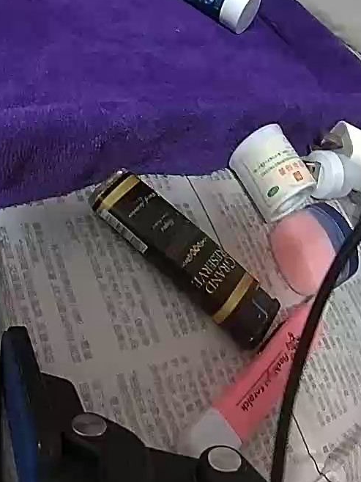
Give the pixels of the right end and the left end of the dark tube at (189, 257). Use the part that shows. (273, 333) and (100, 185)
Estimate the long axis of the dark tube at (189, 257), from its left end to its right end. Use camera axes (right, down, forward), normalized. x=0.78, y=0.62, z=-0.01
